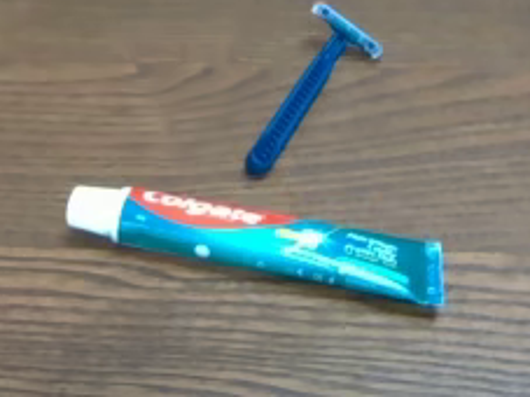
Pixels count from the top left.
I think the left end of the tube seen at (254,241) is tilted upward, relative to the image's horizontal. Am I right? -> Yes
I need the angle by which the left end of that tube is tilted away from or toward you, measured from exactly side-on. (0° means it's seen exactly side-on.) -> 6° away
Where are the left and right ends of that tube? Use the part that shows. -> (67,204) and (444,279)
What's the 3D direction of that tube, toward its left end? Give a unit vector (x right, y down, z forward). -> [-0.98, -0.18, 0.10]
